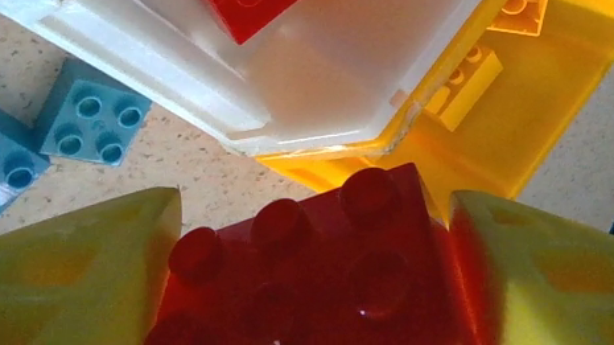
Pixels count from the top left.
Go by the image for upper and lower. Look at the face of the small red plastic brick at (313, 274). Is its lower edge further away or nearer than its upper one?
nearer
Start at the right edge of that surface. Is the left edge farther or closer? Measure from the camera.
farther
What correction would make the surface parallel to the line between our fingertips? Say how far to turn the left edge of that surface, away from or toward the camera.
turn it 13 degrees toward the camera
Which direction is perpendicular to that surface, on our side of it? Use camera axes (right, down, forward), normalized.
x=-0.23, y=-0.60, z=-0.77
